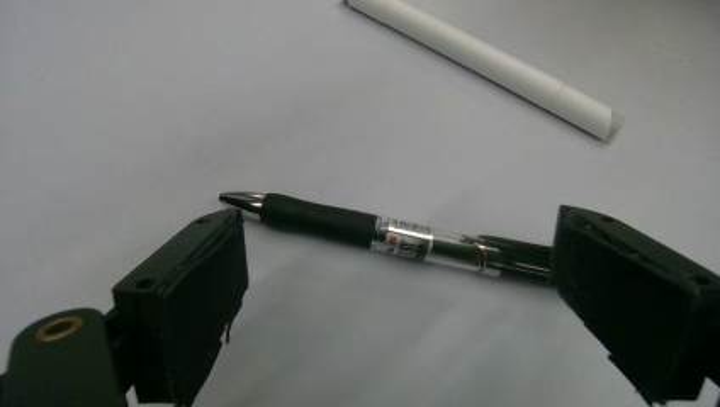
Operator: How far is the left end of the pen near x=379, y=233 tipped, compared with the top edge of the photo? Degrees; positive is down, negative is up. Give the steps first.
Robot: Ends: left x=219, y=197; right x=550, y=270
Result: -12
